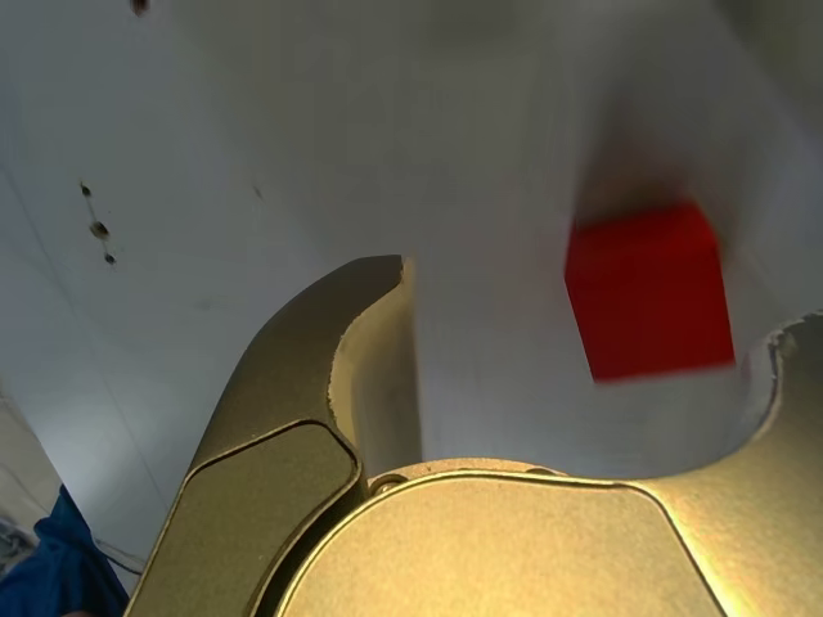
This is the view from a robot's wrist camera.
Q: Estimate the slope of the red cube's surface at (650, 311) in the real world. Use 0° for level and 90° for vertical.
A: 4 degrees
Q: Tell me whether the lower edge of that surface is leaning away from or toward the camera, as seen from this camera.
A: away from the camera
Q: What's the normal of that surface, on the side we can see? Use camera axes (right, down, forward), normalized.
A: x=-0.31, y=0.41, z=-0.85
